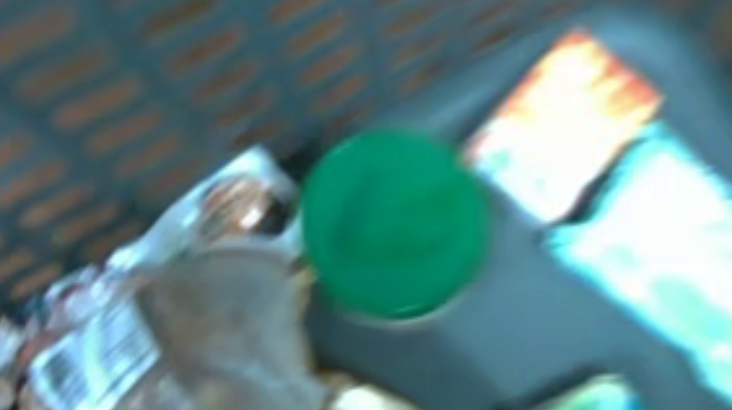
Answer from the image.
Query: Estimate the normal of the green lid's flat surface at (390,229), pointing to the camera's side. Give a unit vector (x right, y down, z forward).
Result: [-0.03, -0.18, -0.98]
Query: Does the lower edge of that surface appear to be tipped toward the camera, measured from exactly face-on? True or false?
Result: true
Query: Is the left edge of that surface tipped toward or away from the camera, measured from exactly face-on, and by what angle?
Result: 0 deg
